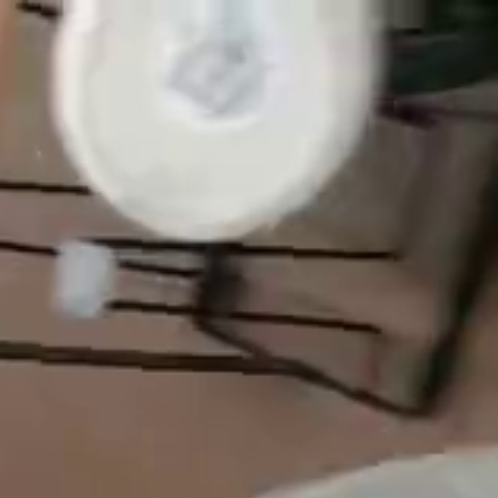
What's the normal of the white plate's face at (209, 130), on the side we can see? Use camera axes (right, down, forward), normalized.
x=-0.21, y=0.31, z=-0.93
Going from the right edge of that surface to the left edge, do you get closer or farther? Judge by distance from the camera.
farther
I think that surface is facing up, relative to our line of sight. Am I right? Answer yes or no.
no
